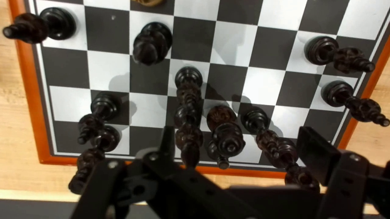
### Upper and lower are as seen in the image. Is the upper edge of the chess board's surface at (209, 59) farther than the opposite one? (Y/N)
N

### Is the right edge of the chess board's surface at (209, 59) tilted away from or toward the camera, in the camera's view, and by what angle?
away from the camera by 5 degrees

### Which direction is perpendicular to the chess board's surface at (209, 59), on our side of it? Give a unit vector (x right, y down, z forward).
(0.03, 0.42, -0.91)

